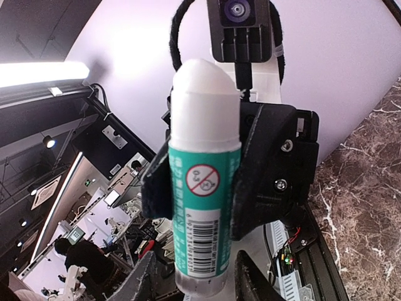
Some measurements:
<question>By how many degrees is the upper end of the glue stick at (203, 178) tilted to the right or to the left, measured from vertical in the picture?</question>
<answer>2 deg right</answer>
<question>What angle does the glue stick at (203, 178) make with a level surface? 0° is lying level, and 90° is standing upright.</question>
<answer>41 deg</answer>
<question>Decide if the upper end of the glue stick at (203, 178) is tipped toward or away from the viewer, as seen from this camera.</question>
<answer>toward</answer>
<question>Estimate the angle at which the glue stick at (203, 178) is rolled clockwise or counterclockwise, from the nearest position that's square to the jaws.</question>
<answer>2 deg CW</answer>
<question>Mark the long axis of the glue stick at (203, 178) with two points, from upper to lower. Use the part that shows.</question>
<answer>(207, 59) and (197, 297)</answer>
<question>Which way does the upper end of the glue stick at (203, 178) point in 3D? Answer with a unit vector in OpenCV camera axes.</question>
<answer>(0.03, -0.97, -0.24)</answer>
